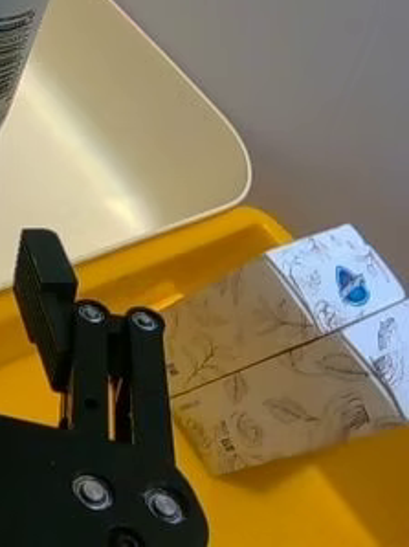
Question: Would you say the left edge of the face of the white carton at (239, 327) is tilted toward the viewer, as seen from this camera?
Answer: Nope.

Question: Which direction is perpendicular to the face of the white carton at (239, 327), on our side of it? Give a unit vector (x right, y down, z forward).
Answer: [-0.58, 0.30, -0.76]

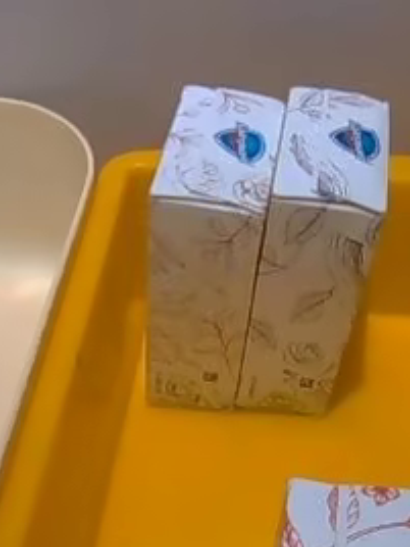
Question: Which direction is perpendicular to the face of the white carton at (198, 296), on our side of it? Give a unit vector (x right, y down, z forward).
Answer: [-0.11, 0.67, -0.74]

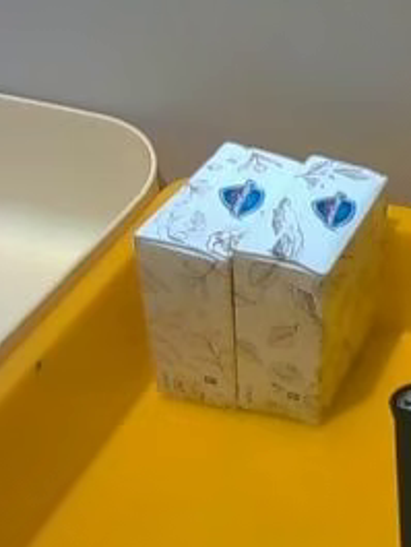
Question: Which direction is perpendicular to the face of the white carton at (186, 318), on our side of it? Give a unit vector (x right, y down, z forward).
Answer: [-0.45, 0.69, -0.57]

